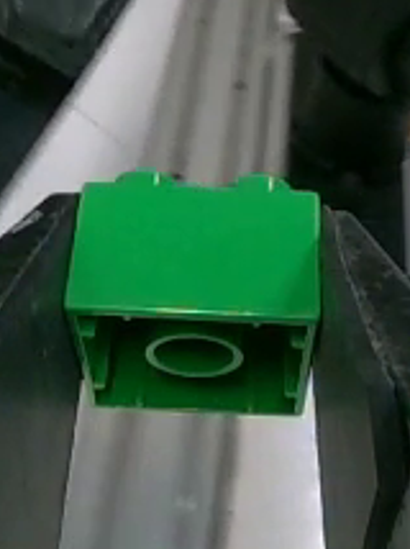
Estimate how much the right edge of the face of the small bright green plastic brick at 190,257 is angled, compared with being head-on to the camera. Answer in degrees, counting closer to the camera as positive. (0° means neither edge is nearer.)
0

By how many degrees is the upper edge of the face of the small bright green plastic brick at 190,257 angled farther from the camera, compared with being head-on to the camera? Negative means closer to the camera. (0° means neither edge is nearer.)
25

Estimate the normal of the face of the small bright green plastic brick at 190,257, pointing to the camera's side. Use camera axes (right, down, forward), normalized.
x=0.00, y=-0.41, z=-0.91

